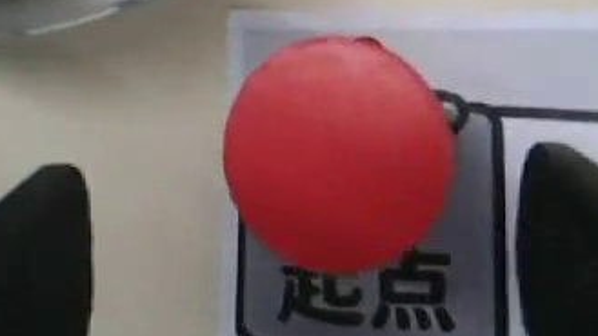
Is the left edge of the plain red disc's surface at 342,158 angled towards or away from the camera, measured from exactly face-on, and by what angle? 8° away
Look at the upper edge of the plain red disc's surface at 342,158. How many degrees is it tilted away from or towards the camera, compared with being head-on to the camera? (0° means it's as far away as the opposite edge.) 1° away
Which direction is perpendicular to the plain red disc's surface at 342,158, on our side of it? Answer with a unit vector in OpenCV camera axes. [-0.18, -0.01, -0.98]
